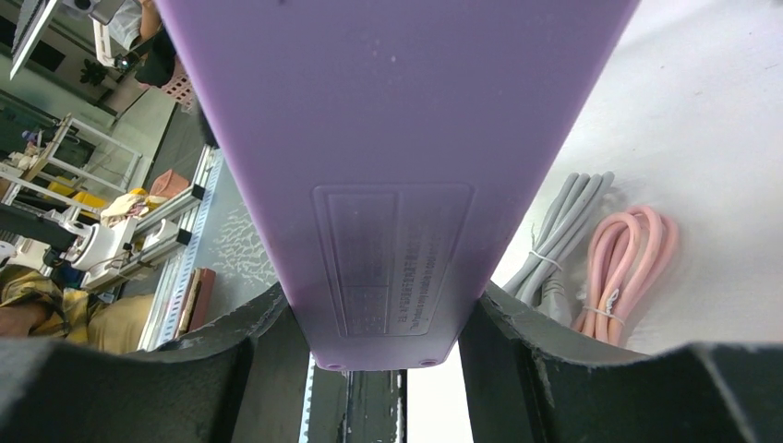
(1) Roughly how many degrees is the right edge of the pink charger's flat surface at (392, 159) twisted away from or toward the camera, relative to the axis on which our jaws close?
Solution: Away by 2°
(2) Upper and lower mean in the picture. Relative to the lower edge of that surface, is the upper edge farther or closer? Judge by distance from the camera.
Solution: Closer
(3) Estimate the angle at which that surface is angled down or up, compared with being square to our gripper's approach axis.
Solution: Down by 1°
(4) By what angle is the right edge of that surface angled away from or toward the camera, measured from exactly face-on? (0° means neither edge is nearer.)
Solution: Away by 4°
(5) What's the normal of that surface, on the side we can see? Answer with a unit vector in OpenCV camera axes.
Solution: [0.05, 0.79, -0.61]
